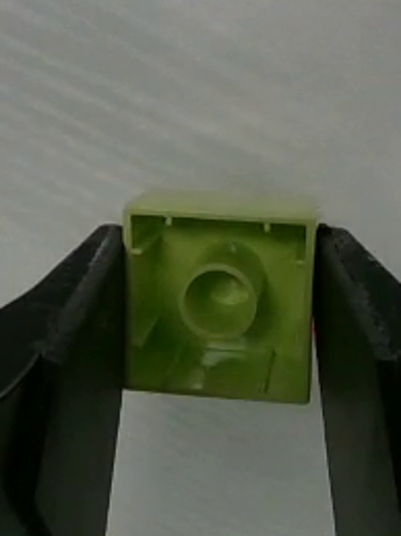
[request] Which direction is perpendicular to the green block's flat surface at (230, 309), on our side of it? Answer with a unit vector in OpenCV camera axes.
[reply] (-0.07, 0.11, -0.99)
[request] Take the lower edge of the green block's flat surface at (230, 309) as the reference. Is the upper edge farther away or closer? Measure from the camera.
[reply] Closer
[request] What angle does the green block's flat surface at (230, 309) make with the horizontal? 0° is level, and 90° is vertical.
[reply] 8 deg
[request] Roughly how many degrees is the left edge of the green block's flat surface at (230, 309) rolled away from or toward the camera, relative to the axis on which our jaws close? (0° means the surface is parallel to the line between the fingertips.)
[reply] Away from the camera by 1 deg
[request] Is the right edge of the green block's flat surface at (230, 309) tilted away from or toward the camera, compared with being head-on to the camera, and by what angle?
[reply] Toward the camera by 2 deg
